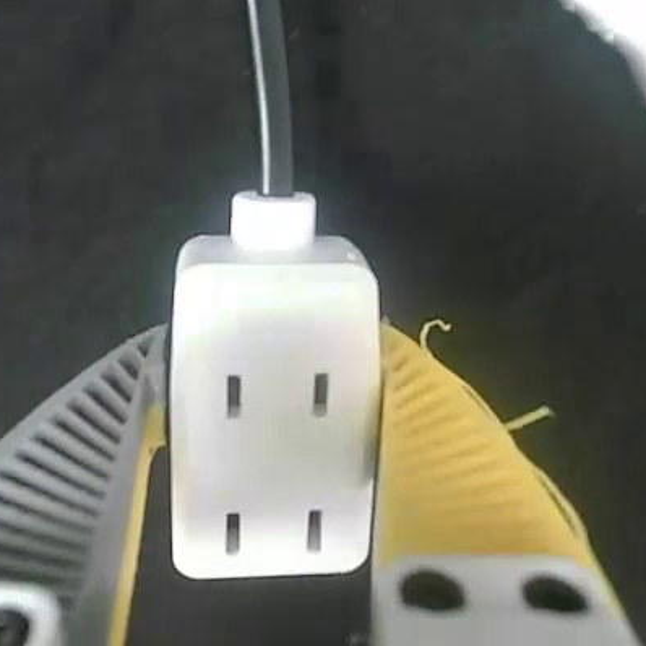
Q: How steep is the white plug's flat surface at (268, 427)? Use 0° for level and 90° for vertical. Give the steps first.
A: Normal (right, down, forward): (0.09, 0.32, -0.95)
Up: (0.07, 0.49, -0.87)
Result: 11°
